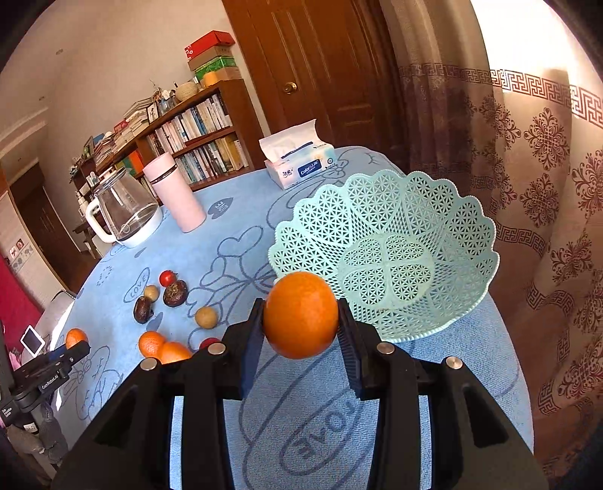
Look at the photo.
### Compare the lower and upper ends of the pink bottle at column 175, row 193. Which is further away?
the lower end

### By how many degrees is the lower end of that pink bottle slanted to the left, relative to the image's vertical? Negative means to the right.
-30

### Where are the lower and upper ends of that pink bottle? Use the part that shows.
column 196, row 227 and column 155, row 158

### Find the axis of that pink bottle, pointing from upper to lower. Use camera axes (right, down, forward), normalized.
[0.27, 0.73, 0.63]

